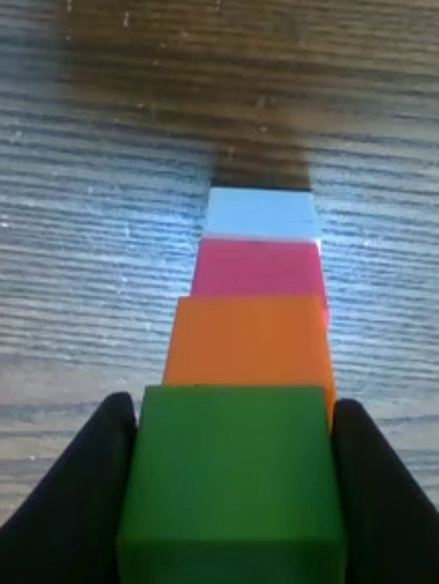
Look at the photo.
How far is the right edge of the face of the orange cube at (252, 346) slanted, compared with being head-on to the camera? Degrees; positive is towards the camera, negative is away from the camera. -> 2
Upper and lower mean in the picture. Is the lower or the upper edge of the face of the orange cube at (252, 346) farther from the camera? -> upper
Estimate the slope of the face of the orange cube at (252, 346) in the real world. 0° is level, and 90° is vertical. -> 87 degrees
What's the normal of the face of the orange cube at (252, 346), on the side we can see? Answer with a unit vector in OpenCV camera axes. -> [-0.05, -0.84, -0.54]
